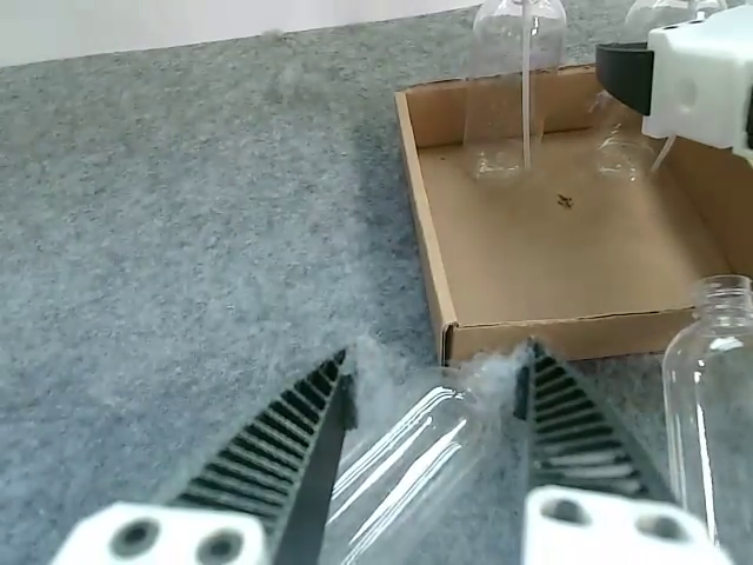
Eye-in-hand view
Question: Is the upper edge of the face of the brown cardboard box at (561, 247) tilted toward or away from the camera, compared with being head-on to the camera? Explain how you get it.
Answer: Normal (right, down, forward): [-0.07, -0.58, -0.81]
Result: Away from the camera.

